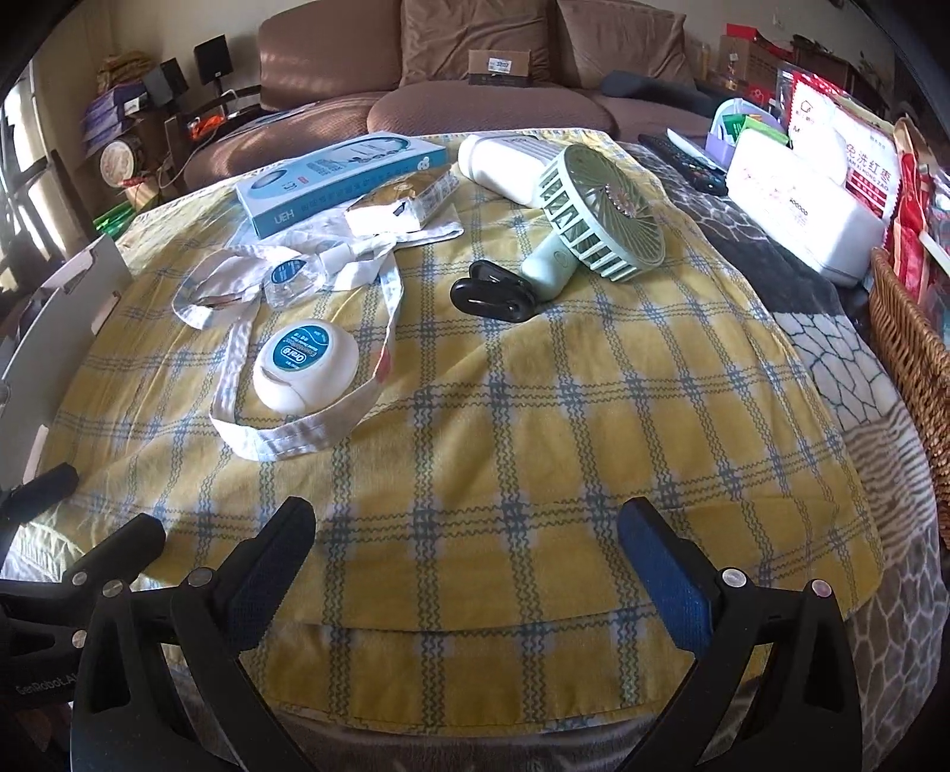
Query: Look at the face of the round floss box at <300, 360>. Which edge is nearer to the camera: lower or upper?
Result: the lower edge
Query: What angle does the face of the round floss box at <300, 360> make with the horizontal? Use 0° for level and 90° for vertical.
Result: 1°
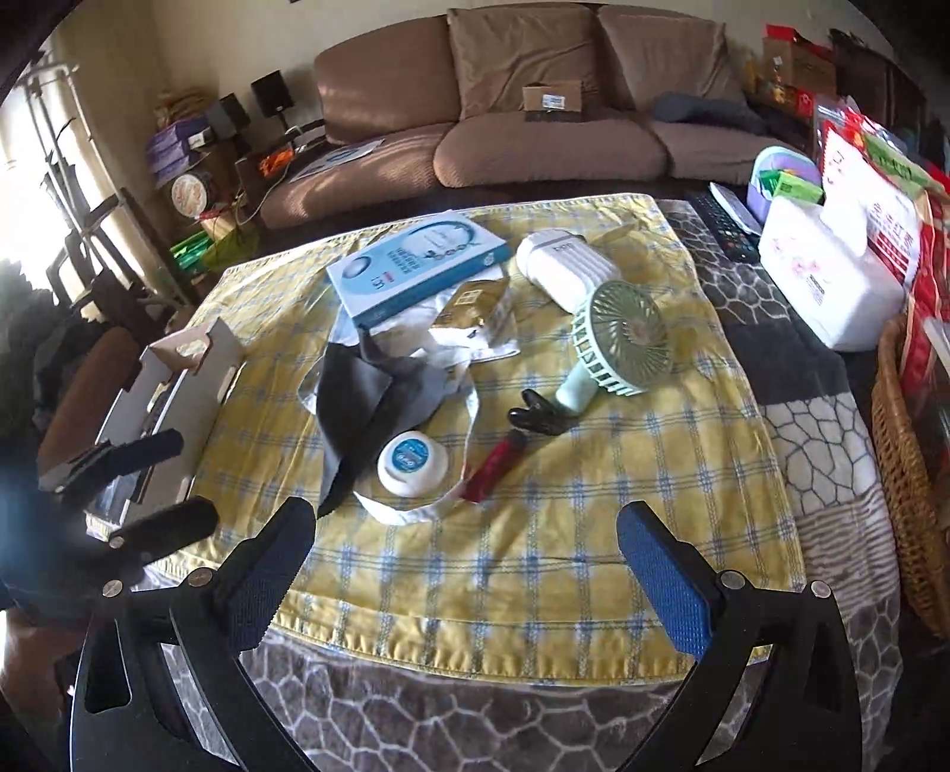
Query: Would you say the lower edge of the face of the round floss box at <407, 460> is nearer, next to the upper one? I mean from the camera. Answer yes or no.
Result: yes
